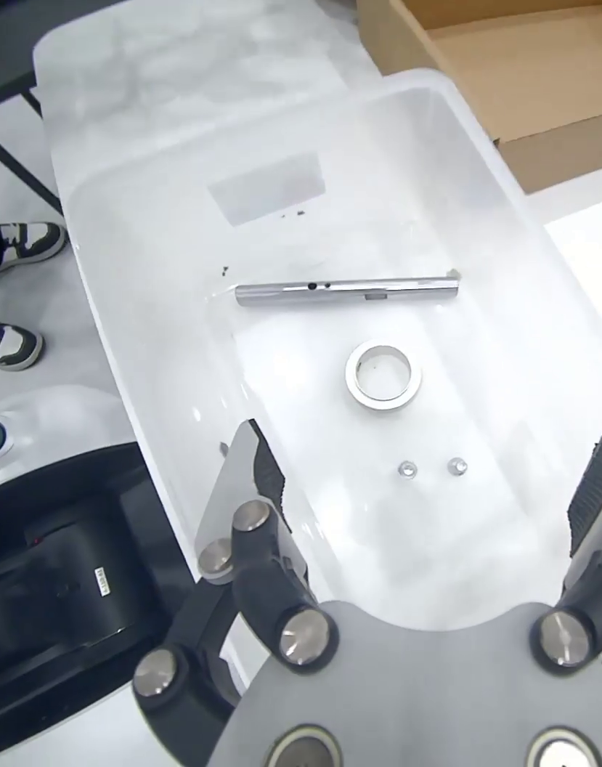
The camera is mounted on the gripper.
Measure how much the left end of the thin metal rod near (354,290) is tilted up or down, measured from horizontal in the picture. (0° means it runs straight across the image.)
3 deg down
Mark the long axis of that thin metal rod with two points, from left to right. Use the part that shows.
(235,298) and (459,285)
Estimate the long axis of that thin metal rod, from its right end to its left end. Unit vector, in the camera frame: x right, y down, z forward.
x=-0.97, y=0.09, z=0.23
